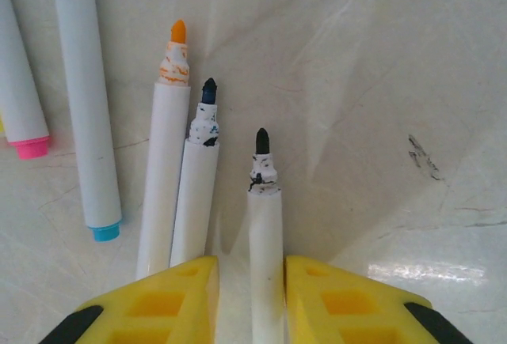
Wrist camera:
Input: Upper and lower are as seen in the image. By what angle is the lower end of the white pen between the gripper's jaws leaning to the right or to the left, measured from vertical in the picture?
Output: to the right by 1°
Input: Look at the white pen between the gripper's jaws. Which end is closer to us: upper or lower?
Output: the upper end
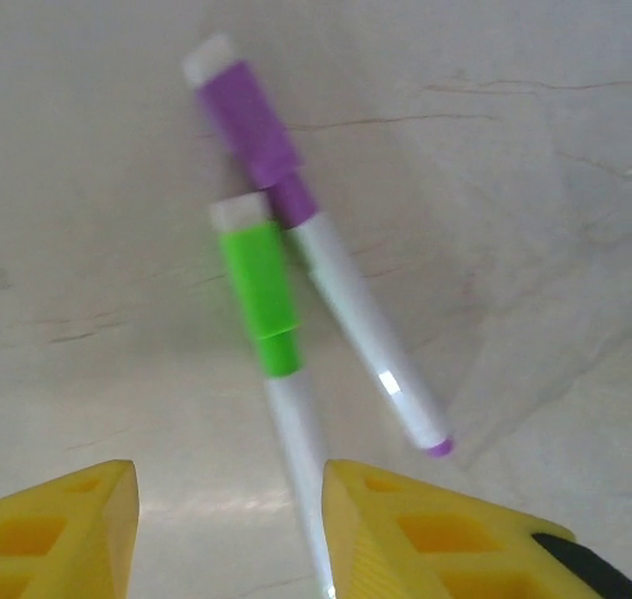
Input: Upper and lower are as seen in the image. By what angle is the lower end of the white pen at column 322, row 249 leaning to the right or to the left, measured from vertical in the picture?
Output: to the right by 30°
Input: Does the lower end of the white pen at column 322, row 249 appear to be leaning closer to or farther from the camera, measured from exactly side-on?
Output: farther from the camera
